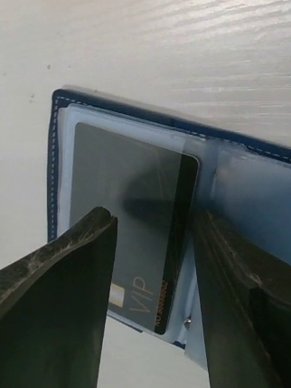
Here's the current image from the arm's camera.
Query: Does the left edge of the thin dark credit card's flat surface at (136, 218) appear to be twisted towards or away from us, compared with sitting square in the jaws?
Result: away from us
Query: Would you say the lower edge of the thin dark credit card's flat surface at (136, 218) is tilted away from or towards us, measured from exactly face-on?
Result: away from us
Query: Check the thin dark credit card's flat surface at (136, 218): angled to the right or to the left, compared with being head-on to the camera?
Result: to the left
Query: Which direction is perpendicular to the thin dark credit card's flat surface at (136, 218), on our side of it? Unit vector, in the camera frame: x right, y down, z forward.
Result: [-0.51, 0.33, -0.79]
